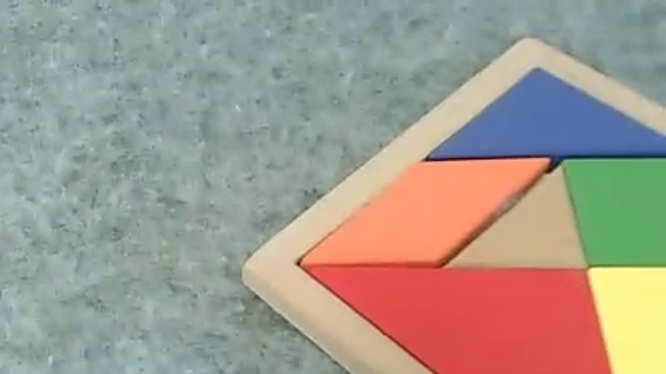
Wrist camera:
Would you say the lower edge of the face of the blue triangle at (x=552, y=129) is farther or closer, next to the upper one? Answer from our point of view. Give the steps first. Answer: Normal (right, down, forward): x=0.07, y=-0.66, z=-0.74
Result: closer
